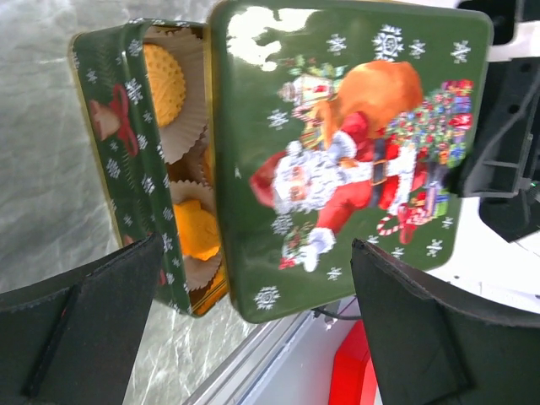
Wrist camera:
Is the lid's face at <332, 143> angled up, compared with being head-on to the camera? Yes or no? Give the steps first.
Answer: Normal (right, down, forward): x=0.40, y=0.27, z=-0.88
Result: no
